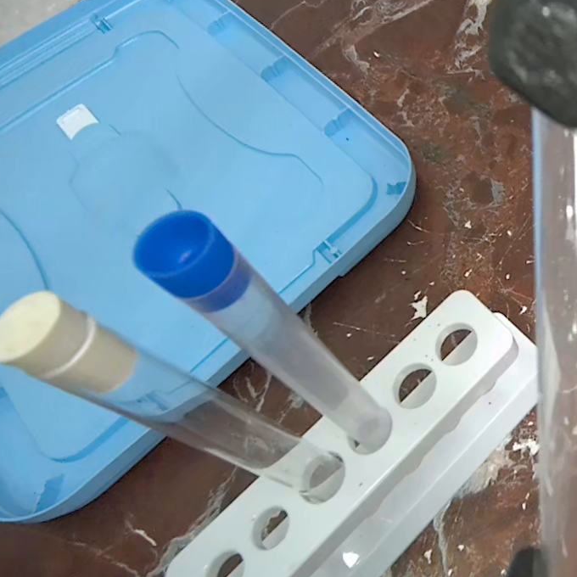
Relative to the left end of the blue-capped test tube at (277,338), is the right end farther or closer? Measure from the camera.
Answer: farther
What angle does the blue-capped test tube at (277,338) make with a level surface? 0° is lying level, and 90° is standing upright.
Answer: 87°
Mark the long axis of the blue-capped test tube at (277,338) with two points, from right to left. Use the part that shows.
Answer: (385,440) and (154,222)
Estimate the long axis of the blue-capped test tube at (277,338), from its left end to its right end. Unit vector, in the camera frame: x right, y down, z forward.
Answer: x=0.43, y=0.51, z=0.75
